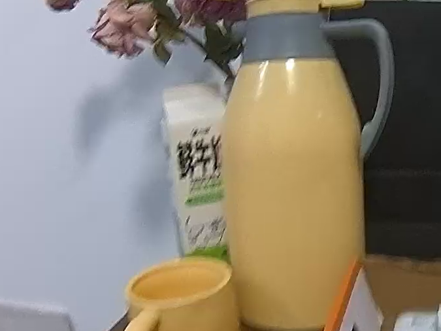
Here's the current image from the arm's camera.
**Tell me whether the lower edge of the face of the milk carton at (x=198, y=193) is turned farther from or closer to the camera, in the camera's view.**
farther from the camera

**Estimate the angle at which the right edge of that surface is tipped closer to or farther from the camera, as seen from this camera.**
0 degrees

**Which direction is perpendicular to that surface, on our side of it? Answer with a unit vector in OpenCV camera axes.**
(0.04, 0.14, -0.99)

